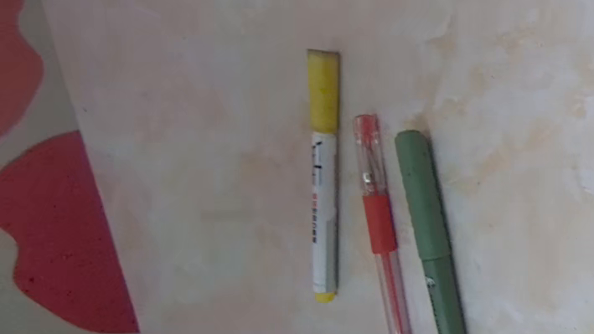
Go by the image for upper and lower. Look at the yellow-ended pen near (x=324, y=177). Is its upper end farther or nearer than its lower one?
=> Nearer
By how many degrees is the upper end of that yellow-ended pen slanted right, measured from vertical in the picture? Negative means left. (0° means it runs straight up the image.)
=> 0
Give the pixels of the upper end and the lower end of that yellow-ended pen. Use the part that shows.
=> (x=324, y=50) and (x=325, y=302)
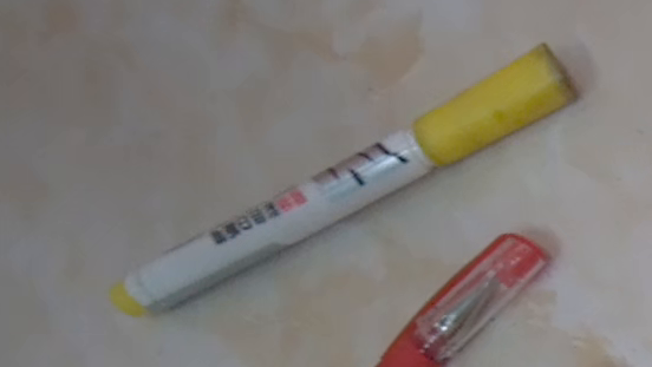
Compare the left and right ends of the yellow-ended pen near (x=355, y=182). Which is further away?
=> Left
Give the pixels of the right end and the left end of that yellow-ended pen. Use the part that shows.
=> (x=565, y=71) and (x=118, y=307)
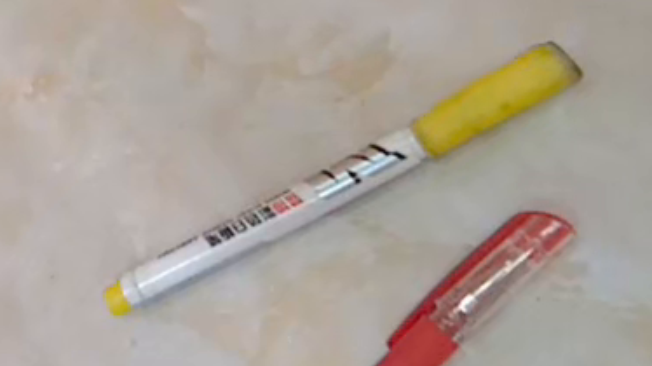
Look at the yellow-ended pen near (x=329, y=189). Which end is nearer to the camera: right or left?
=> Right
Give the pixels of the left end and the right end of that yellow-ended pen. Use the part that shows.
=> (x=108, y=303) and (x=574, y=60)
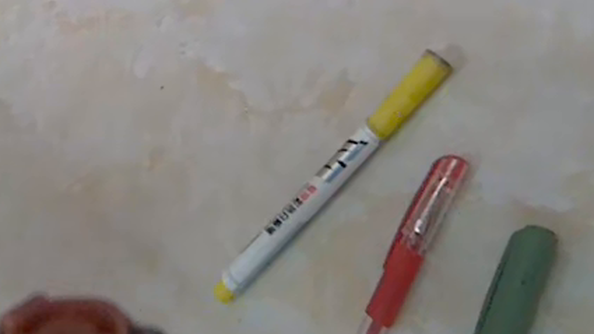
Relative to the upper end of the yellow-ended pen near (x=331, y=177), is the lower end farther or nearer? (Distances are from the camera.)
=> Farther
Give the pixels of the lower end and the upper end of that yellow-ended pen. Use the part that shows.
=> (x=218, y=297) and (x=444, y=58)
